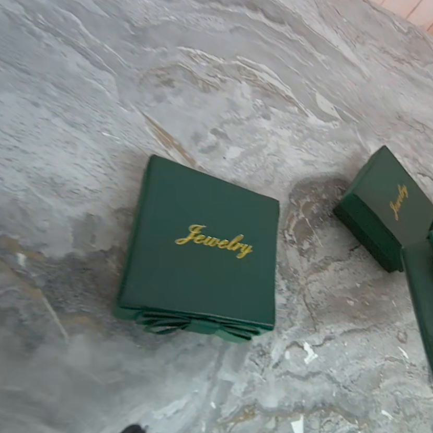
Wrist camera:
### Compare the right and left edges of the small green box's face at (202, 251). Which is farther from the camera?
the right edge

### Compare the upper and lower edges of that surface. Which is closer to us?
the lower edge

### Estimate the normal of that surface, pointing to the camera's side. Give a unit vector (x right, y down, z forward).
[0.37, -0.41, -0.83]

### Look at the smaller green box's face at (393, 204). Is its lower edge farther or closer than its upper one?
closer

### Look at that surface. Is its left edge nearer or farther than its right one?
nearer

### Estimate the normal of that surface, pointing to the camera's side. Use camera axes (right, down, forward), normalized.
[0.35, -0.40, -0.85]

